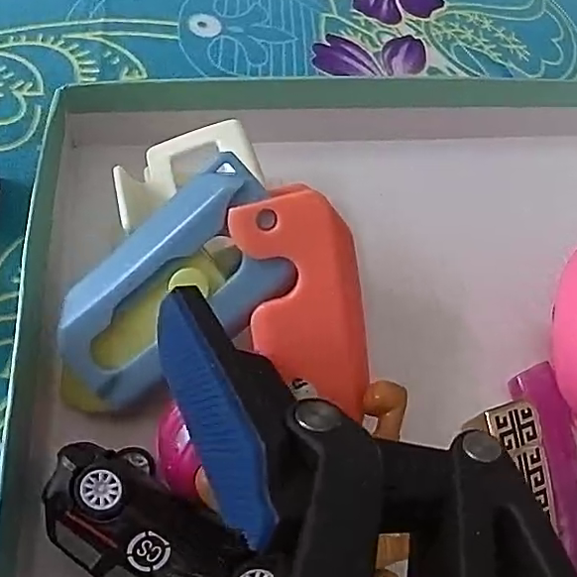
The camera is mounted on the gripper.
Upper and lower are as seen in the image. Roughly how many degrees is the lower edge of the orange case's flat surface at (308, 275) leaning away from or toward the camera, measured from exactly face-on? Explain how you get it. Normal (right, down, forward): x=0.15, y=0.22, z=-0.97
Result: 12° away
